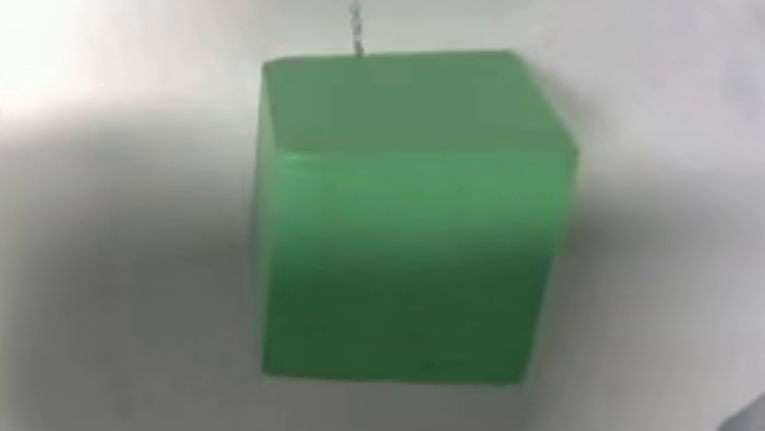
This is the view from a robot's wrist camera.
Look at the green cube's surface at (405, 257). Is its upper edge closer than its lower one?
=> yes
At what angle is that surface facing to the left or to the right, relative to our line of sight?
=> right by 7°
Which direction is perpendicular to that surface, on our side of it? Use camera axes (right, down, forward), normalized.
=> x=0.10, y=0.41, z=-0.90
